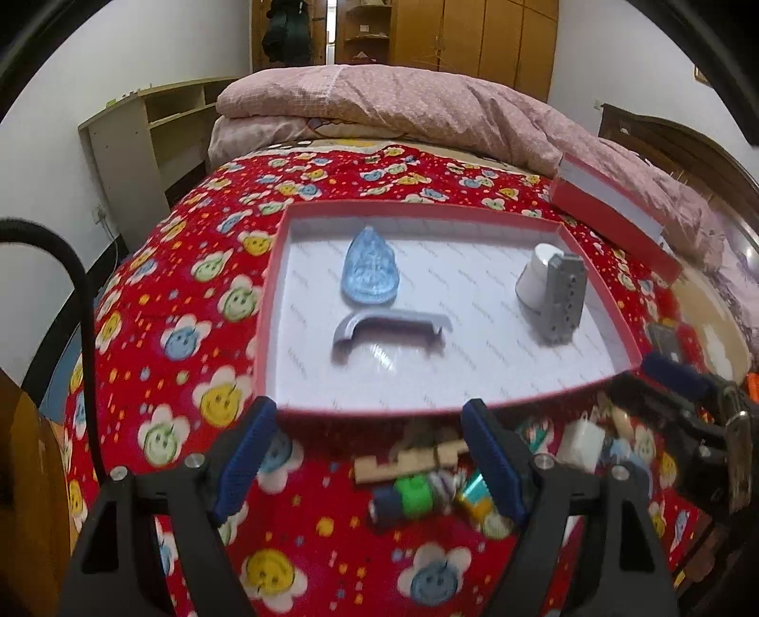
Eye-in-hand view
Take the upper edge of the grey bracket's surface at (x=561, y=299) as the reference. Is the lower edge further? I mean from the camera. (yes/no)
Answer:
yes
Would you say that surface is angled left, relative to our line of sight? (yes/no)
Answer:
no
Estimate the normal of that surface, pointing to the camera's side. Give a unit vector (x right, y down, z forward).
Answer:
x=0.13, y=0.29, z=-0.95
